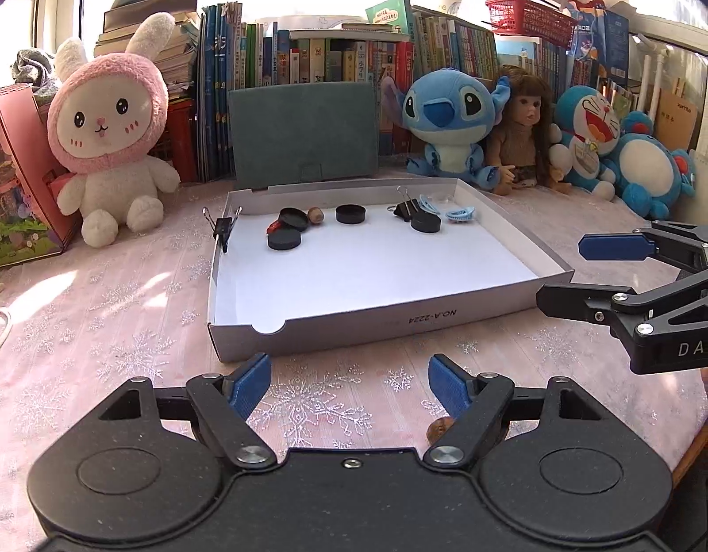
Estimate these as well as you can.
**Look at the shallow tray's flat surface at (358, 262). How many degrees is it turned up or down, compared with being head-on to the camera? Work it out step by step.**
Normal (right, down, forward): (0.05, -0.79, -0.60)
Result: Up by 55 deg.

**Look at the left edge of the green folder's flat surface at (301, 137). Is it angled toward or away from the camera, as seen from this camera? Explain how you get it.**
Normal (right, down, forward): (0.32, 0.36, -0.87)
Result: Toward.

